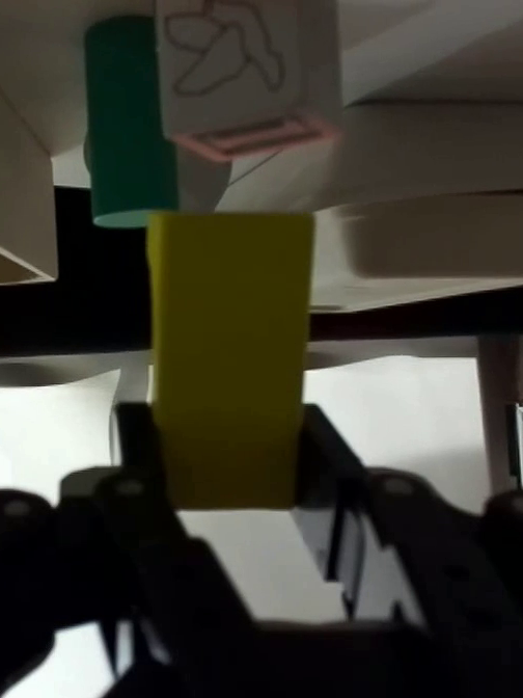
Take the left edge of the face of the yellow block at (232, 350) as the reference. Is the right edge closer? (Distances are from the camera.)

No

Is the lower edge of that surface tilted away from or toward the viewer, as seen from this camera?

Away

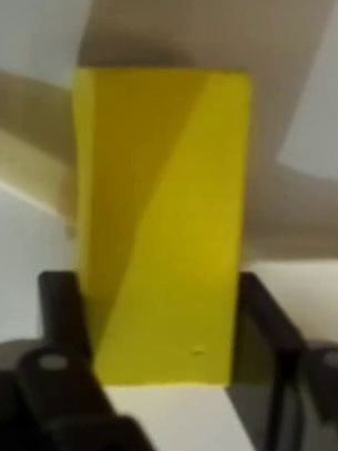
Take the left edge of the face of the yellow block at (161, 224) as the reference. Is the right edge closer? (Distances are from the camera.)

No

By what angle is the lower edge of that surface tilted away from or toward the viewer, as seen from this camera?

Away by 4 degrees

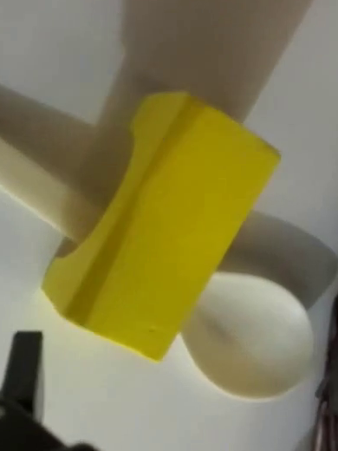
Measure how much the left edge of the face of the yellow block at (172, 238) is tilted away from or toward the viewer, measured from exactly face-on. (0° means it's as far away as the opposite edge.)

Toward by 19 degrees

